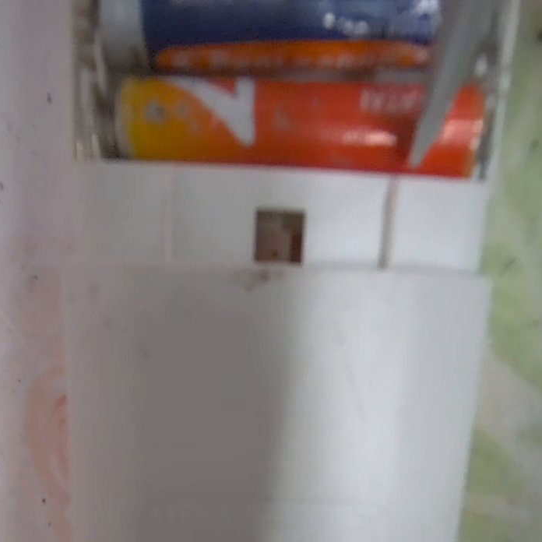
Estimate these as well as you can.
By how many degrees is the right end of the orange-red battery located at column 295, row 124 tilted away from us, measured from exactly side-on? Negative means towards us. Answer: -1
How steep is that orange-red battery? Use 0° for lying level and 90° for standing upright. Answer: 21°.
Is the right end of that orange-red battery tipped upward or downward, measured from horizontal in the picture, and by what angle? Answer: 3° downward.
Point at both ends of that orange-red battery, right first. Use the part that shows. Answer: column 481, row 133 and column 114, row 116
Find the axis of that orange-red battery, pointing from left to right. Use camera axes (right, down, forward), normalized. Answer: x=1.00, y=0.06, z=-0.05
